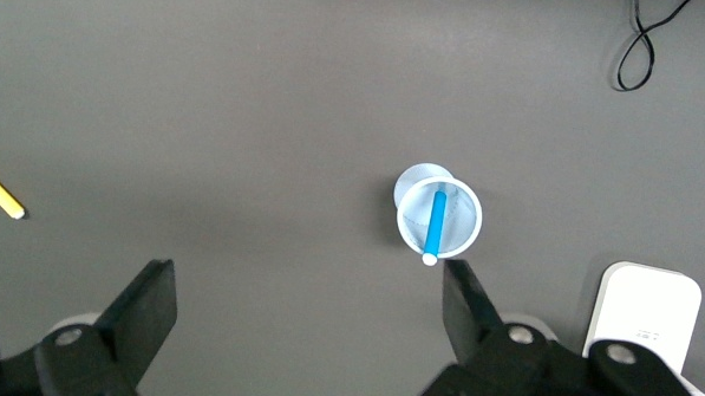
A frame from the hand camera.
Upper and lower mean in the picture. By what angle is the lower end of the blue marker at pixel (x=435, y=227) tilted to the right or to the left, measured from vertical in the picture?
To the left by 10 degrees.
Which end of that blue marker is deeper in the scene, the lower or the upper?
The upper end.
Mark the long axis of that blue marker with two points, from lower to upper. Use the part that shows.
(x=428, y=265) and (x=442, y=191)
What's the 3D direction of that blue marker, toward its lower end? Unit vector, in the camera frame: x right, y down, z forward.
(-0.28, 0.69, -0.67)
